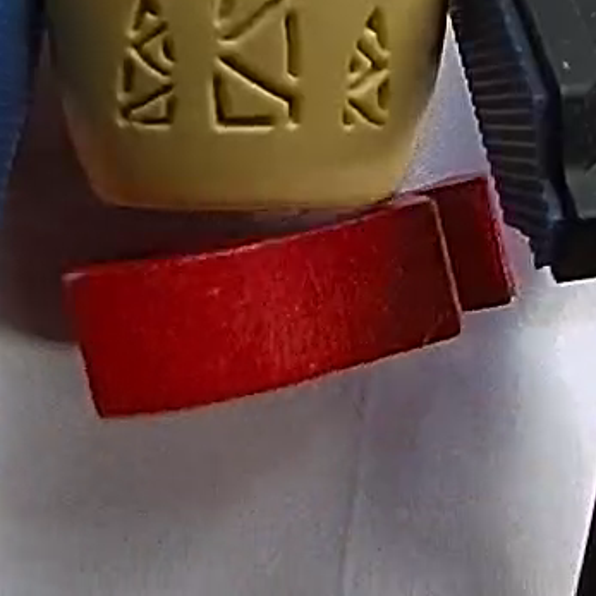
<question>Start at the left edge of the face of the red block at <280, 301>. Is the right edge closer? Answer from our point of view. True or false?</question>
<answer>false</answer>
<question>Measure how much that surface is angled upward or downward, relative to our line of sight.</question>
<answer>5° downward</answer>
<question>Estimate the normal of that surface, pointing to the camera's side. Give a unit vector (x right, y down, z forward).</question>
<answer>[0.22, 0.07, -0.97]</answer>
